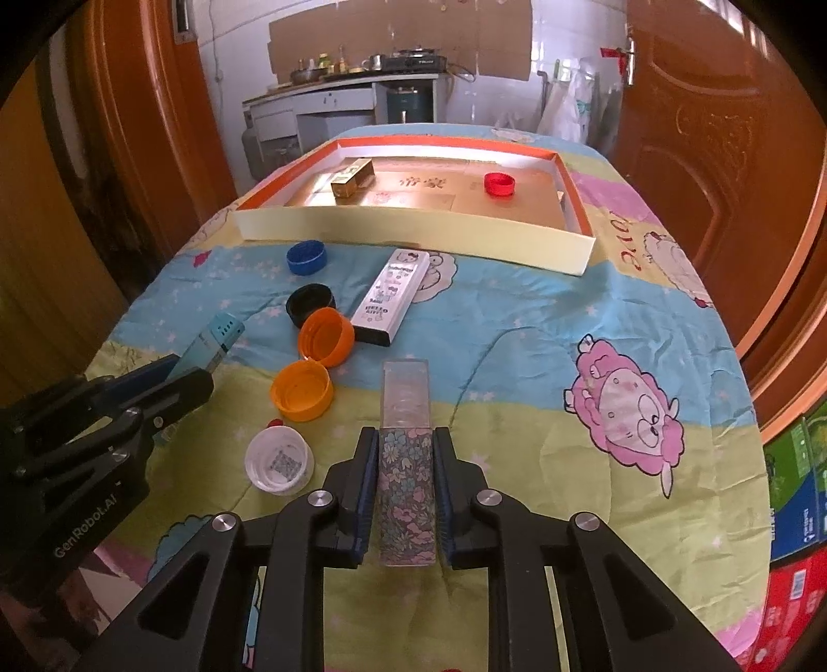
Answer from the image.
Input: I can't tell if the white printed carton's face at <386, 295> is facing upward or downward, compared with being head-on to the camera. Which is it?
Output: Up
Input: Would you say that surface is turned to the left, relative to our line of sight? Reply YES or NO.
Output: YES
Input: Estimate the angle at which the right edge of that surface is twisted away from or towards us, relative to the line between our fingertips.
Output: 5° towards
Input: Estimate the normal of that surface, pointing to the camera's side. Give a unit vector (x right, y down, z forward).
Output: [-0.07, -0.66, -0.74]
